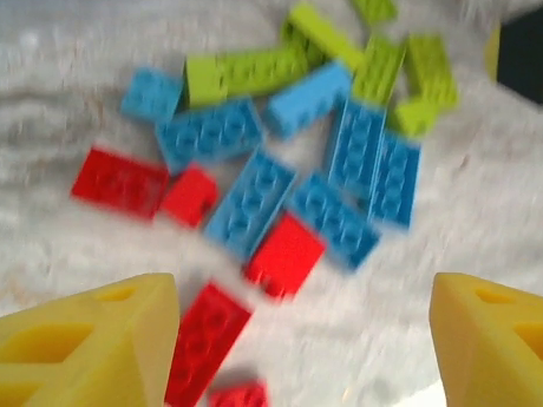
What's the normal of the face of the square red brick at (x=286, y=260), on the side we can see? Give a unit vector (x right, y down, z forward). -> (0.25, -0.19, -0.95)
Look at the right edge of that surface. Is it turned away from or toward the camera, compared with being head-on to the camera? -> away from the camera
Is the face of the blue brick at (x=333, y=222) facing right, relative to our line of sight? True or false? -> true
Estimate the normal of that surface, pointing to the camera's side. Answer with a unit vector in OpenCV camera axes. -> (0.20, -0.17, -0.97)
